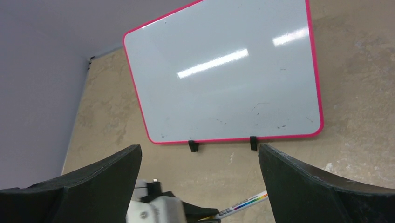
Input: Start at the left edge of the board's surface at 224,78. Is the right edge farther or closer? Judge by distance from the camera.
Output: Closer.
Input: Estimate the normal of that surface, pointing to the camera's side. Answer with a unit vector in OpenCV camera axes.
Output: (-0.46, 0.24, -0.85)
